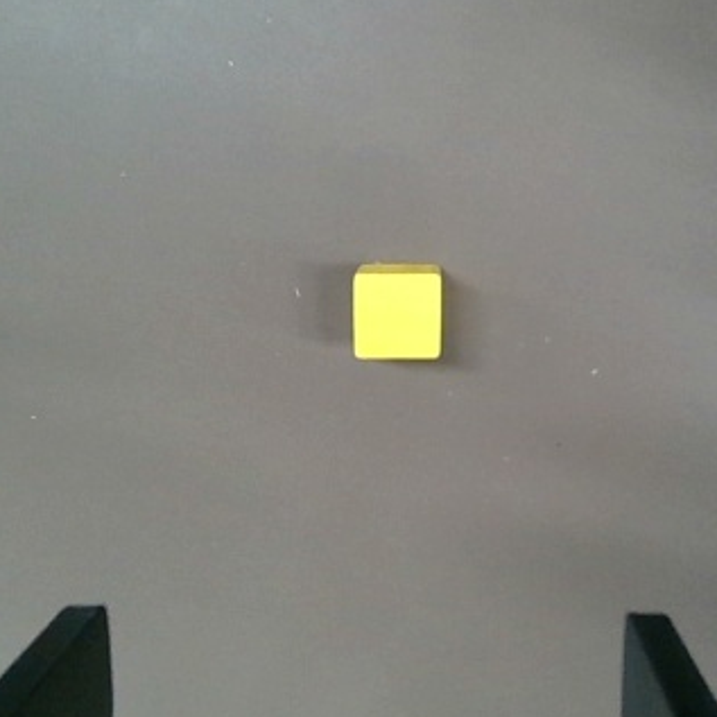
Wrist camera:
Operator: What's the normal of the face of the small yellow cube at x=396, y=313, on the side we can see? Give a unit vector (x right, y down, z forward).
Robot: [-0.07, 0.19, -0.98]
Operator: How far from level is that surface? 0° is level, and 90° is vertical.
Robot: 3 degrees
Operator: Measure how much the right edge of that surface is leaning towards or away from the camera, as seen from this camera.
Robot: 2 degrees towards
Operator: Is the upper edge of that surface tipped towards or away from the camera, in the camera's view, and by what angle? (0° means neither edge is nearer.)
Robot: 8 degrees towards
